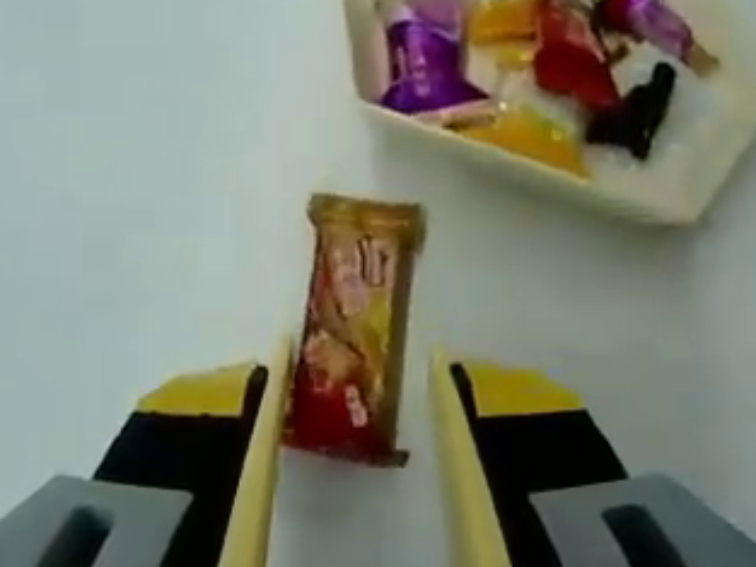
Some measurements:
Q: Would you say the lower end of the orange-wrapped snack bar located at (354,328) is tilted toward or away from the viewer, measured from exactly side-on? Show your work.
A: Ends: lower (333,457); upper (374,198)
Axis, upper to lower (right, down, forward): [-0.12, 0.93, -0.34]
Result: Toward the viewer
